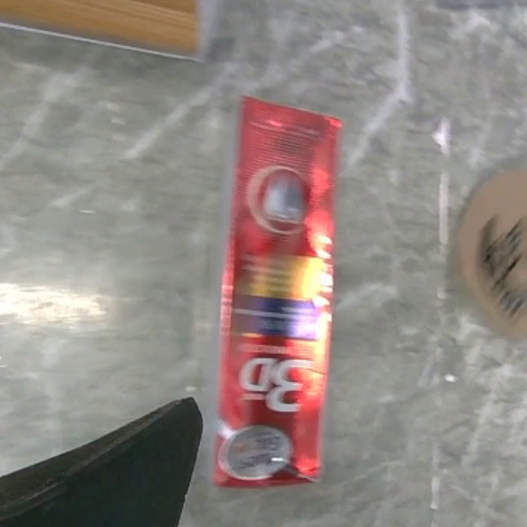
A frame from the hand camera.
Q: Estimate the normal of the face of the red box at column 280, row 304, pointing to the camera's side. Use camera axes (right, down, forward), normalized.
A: x=0.27, y=-0.14, z=-0.95
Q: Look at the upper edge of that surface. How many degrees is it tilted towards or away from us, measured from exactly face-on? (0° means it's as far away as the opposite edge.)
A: 5° away
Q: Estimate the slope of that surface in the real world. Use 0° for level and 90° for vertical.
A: 2°
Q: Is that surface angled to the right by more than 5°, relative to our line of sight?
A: yes
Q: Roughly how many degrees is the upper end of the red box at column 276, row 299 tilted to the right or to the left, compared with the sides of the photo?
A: 5° right
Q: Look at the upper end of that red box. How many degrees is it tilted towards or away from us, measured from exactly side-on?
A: 7° away
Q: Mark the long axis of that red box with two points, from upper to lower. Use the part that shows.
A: column 293, row 104 and column 260, row 487
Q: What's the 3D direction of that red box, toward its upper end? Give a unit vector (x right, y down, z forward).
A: x=0.10, y=-0.98, z=0.17
